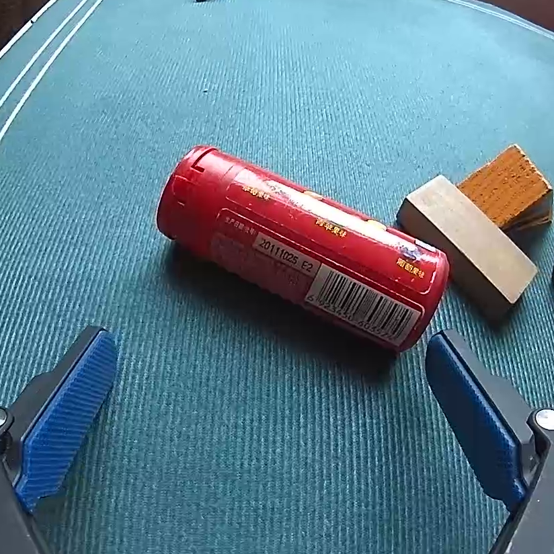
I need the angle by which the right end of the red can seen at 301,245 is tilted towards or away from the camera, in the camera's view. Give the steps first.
Ends: right 435,309; left 167,180
Axis, left to right (right, down, forward): [0.89, 0.45, -0.13]
Result: 7° towards the camera
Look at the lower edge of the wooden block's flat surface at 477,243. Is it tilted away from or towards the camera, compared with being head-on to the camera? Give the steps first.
Normal (right, down, forward): [0.12, -0.52, -0.85]
Result: Towards the camera
